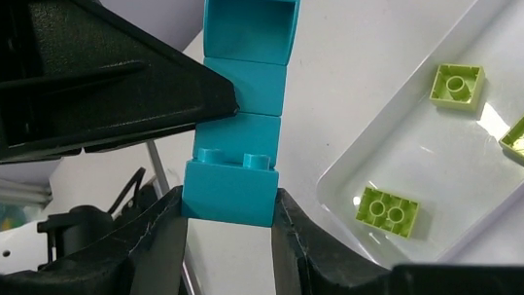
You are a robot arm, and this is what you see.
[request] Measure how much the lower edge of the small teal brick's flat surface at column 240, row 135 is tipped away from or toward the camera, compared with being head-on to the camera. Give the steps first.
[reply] Normal (right, down, forward): x=0.09, y=0.03, z=-1.00
Result: 0°
